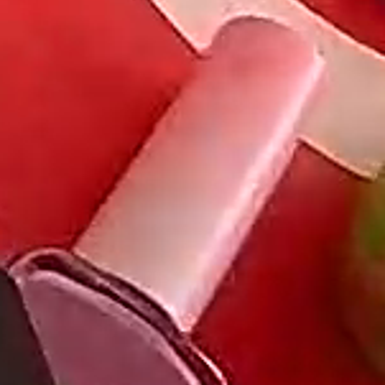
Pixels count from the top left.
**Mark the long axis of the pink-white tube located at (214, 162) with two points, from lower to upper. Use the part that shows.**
(131, 298) and (292, 23)

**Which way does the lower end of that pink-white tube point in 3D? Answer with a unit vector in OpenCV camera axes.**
x=-0.44, y=0.75, z=-0.49

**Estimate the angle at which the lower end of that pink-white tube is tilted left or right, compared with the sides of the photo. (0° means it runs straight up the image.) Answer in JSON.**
{"direction": "left", "degrees": 30}

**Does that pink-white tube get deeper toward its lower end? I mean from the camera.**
No.

